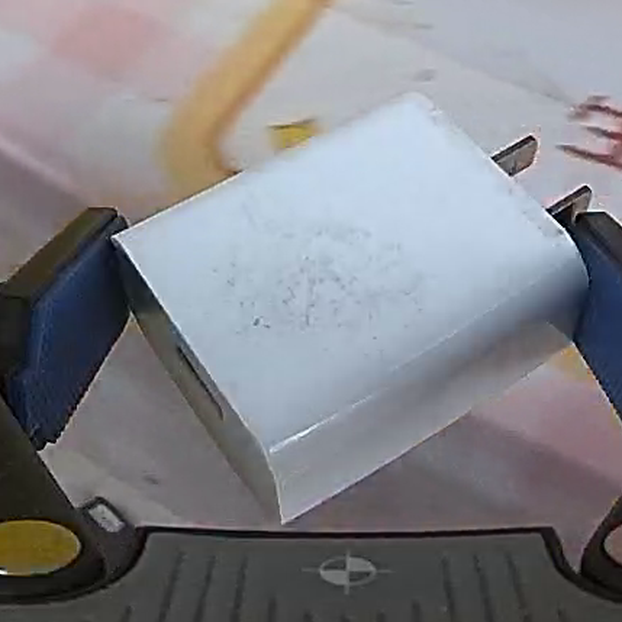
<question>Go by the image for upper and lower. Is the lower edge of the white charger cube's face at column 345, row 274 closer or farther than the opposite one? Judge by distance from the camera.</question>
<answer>Closer.</answer>
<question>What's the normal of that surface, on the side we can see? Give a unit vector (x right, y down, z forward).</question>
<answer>(-0.02, -0.51, -0.86)</answer>
